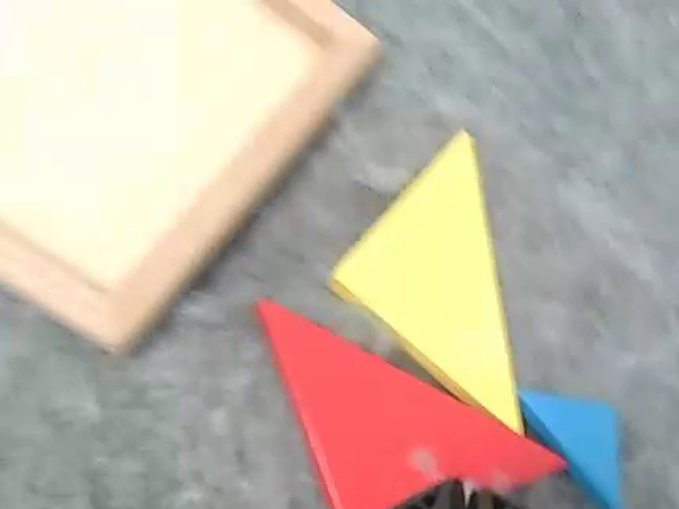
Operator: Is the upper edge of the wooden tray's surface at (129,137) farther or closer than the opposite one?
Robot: Farther.
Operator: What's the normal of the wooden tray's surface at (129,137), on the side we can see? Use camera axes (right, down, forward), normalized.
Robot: (0.19, -0.42, -0.89)
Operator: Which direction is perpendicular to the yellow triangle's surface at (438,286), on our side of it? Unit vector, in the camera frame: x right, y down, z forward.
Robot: (0.19, -0.42, -0.89)
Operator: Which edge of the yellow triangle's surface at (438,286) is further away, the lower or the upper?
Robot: The upper edge.
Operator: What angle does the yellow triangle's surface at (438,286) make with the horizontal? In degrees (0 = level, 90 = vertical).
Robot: 1°.
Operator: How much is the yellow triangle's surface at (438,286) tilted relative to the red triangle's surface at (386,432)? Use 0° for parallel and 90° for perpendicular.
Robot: 1°.
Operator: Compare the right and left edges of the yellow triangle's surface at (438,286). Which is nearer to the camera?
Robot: The left edge.
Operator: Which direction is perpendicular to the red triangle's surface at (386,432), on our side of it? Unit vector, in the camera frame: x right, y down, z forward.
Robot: (0.20, -0.41, -0.89)
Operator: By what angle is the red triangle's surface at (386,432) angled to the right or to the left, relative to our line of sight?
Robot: To the right by 15°.
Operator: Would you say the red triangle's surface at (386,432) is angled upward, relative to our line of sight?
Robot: Yes.
